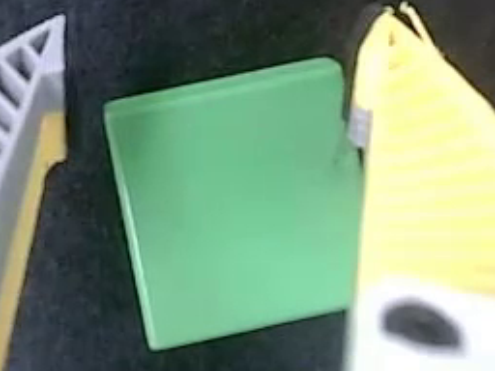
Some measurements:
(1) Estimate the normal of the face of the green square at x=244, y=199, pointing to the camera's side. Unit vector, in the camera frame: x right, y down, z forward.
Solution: x=0.05, y=0.28, z=-0.96
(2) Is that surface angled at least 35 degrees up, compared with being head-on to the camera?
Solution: no
